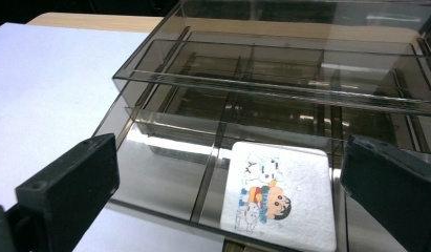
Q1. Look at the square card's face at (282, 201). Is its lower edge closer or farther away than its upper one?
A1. Closer

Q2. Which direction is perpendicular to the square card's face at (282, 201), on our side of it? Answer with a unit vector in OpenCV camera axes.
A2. [-0.07, -0.59, -0.80]

